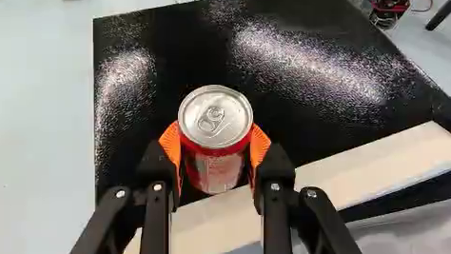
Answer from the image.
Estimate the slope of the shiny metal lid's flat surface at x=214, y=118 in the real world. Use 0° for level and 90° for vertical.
1°.

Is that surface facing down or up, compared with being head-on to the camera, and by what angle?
Up by 29°.

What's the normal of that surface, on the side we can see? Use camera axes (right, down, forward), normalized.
(0.03, -0.45, -0.89)

